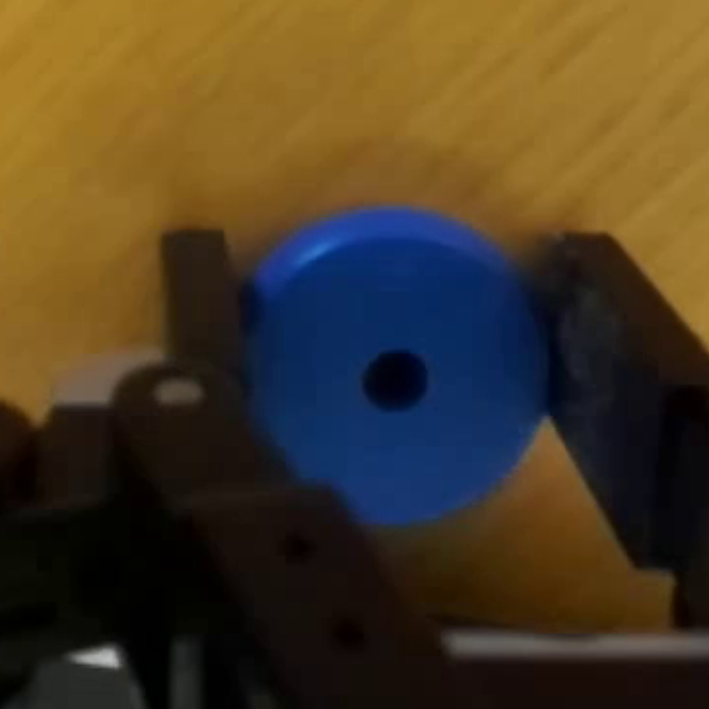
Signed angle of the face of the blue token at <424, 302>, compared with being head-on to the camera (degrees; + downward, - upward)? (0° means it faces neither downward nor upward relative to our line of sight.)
20
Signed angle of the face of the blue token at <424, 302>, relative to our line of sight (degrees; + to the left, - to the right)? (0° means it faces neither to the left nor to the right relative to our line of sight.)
-12
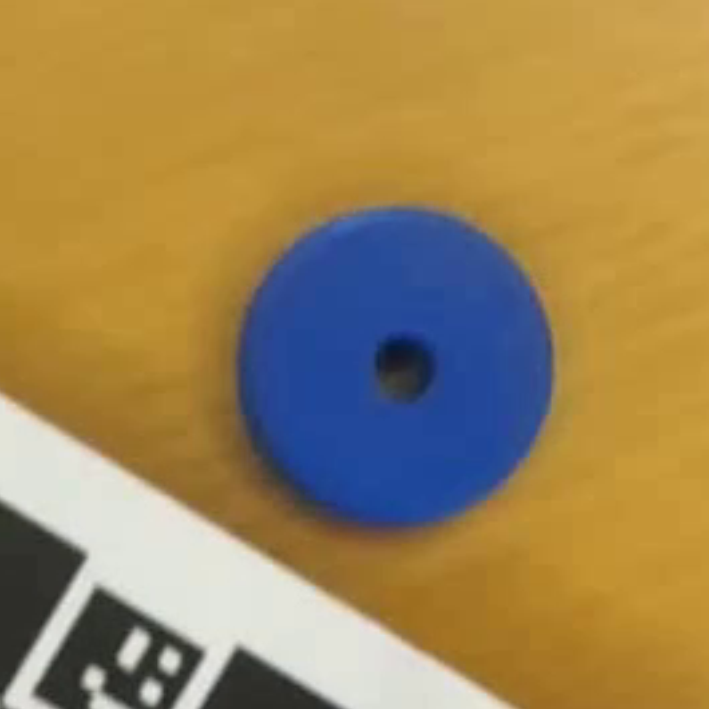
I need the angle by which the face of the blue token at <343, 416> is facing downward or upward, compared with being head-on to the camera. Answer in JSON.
{"direction": "down", "degrees": 2}
